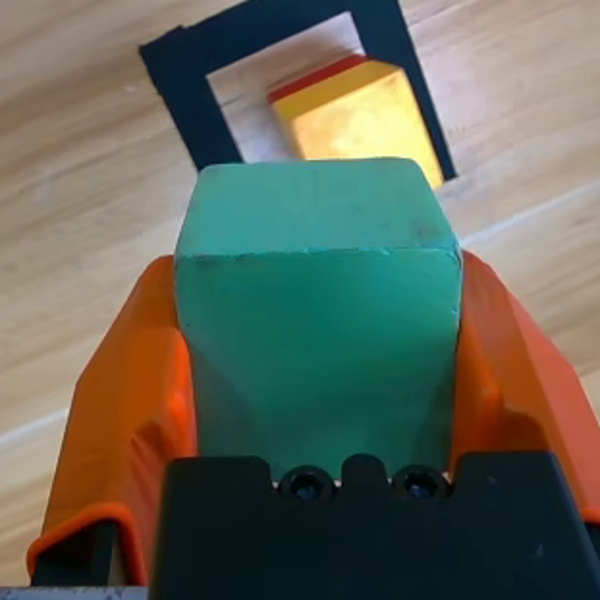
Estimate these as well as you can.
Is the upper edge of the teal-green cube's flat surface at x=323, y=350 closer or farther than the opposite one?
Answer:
Closer
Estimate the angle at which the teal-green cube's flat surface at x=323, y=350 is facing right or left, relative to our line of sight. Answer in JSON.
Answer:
{"direction": "right", "degrees": 3}
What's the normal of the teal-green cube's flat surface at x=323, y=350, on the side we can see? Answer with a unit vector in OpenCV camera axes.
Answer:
x=0.02, y=0.43, z=-0.90
